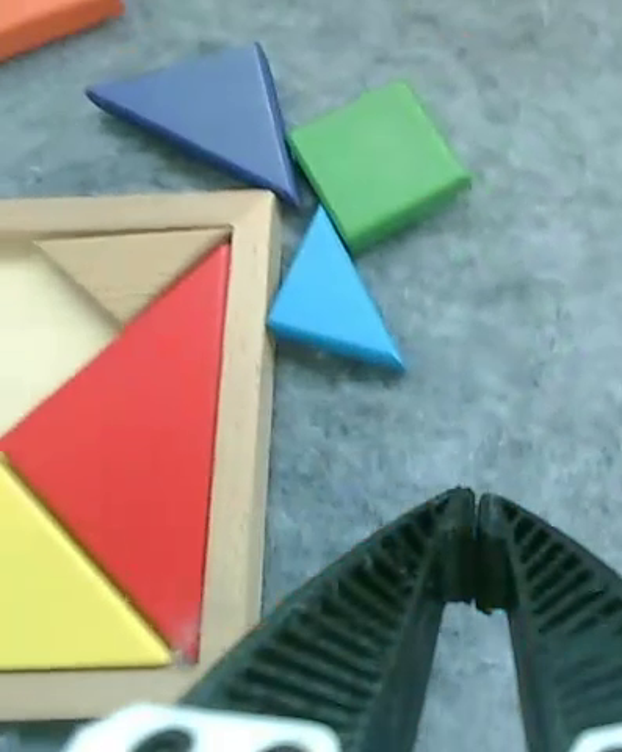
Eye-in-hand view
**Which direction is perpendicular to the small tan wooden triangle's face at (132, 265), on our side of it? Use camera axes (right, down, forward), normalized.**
x=-0.26, y=-0.29, z=-0.92

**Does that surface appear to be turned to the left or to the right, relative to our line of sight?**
To the left.

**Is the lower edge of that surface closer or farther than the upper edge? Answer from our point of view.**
Closer.

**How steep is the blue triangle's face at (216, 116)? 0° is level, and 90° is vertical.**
1 degree.

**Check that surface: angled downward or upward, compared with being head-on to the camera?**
Upward.

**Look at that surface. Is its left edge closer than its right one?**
No.

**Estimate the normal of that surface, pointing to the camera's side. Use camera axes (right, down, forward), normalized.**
x=-0.29, y=-0.26, z=-0.92

